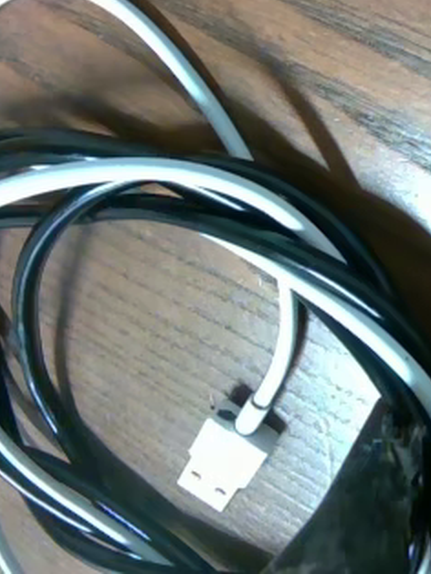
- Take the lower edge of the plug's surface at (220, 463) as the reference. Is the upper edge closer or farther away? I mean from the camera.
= Closer.
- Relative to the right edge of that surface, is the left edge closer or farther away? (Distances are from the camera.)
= Farther away.
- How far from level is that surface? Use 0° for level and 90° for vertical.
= 2°.
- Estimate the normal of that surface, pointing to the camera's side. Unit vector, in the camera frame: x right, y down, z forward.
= (-0.62, 0.43, -0.65)
